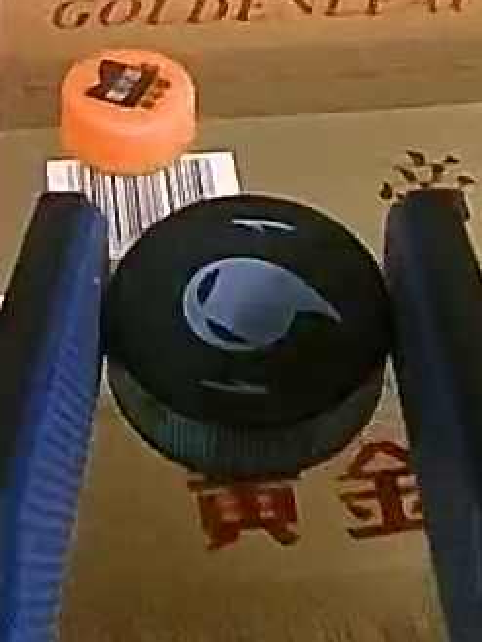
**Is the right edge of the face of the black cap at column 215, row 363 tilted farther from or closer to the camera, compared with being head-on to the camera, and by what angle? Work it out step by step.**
Normal (right, down, forward): x=-0.06, y=-0.36, z=-0.93
Result: Closer by 5°.

